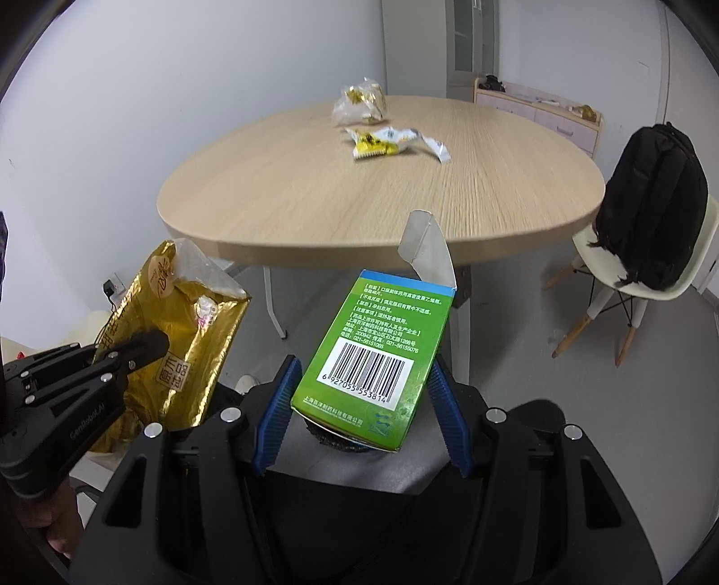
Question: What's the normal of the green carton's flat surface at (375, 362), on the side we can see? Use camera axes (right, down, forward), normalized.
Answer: [-0.13, -0.57, -0.81]

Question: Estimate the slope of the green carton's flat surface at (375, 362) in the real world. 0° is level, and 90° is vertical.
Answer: 8 deg

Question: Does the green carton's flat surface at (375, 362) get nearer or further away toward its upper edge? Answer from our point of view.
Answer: Further away

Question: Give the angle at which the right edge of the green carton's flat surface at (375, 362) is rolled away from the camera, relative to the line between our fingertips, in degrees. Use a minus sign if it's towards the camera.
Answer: -7

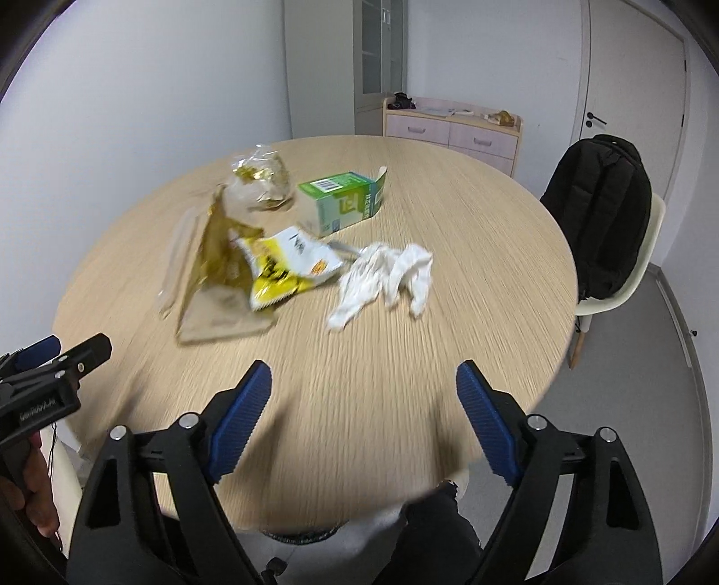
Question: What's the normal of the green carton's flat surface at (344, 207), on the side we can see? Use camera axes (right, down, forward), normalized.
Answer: [0.61, 0.59, -0.53]

